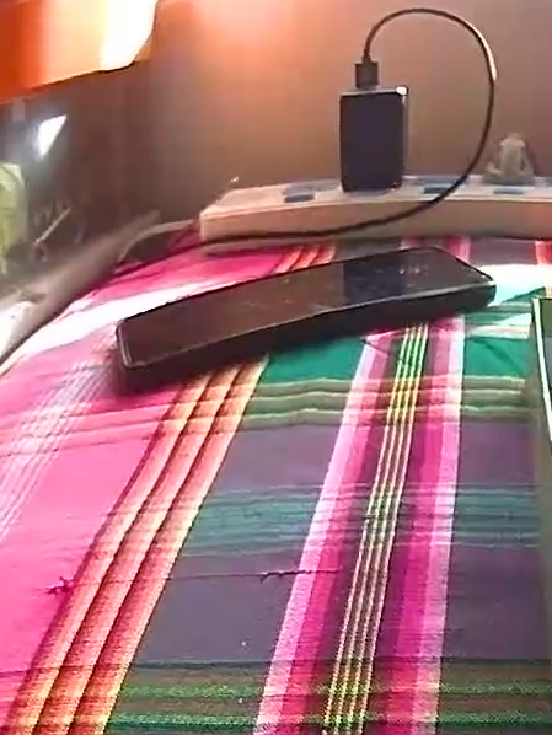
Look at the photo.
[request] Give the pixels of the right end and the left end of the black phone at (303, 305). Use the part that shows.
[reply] (492, 273) and (118, 356)
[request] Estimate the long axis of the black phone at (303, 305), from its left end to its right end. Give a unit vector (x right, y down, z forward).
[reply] (0.96, -0.22, 0.15)
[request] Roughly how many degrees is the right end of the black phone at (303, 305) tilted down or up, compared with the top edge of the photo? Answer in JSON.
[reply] {"direction": "up", "degrees": 12}
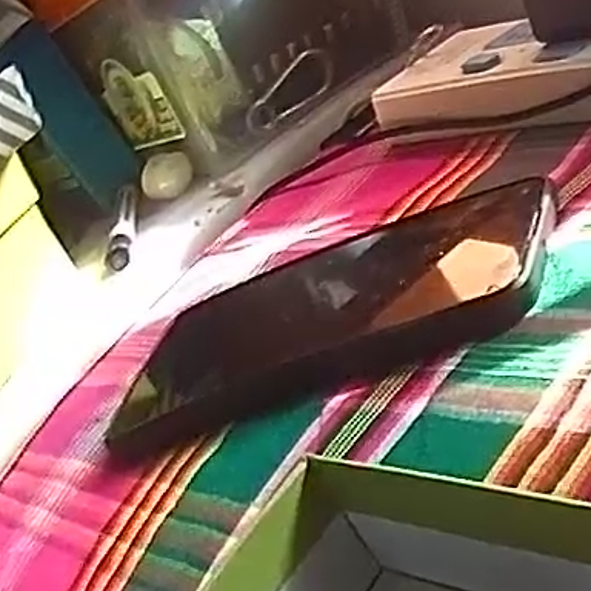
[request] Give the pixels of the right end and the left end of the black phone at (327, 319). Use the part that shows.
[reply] (566, 236) and (98, 423)
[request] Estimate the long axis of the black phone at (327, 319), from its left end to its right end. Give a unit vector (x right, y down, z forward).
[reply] (0.83, -0.30, -0.47)
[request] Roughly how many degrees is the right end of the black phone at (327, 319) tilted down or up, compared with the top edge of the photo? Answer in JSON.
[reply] {"direction": "up", "degrees": 22}
